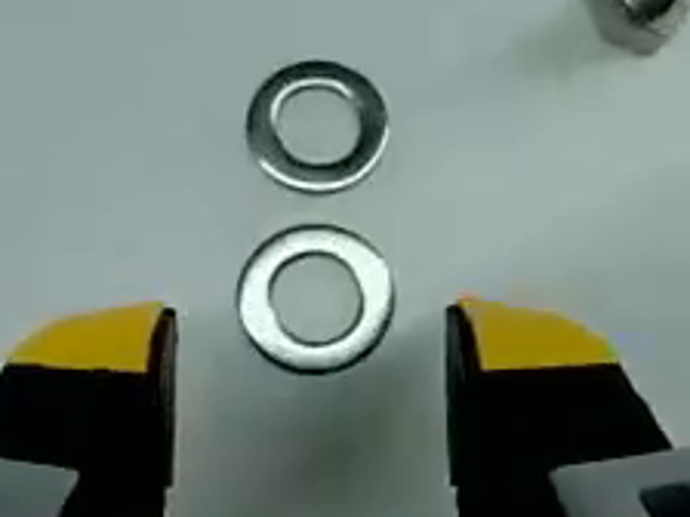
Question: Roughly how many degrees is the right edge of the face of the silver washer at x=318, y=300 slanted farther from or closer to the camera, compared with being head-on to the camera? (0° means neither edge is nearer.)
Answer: 4 deg farther from the camera

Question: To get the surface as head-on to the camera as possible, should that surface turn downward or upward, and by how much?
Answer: Turn it 5 deg downward

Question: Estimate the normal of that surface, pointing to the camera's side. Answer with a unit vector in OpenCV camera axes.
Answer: x=0.10, y=-0.15, z=-0.98

